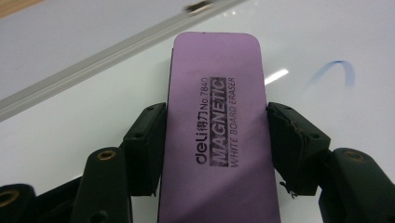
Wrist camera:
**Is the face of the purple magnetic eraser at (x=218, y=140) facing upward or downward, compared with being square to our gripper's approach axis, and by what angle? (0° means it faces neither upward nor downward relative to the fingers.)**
39 deg up

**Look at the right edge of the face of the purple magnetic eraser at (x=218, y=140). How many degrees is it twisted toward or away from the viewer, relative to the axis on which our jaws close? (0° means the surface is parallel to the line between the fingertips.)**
0 deg

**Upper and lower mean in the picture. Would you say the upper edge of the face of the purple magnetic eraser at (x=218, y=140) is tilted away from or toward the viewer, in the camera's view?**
away

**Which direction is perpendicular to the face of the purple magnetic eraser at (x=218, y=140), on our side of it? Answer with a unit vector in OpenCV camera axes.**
x=0.00, y=-0.37, z=-0.93

